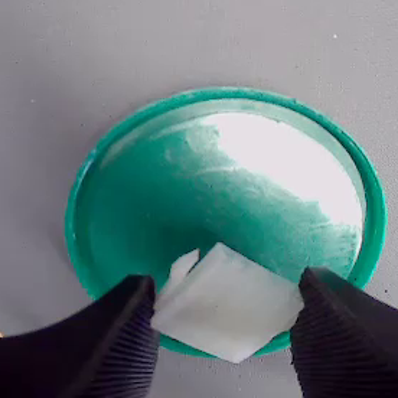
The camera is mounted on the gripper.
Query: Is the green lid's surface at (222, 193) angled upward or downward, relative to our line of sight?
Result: down
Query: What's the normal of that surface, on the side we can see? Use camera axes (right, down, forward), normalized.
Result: [-0.03, 0.28, -0.96]
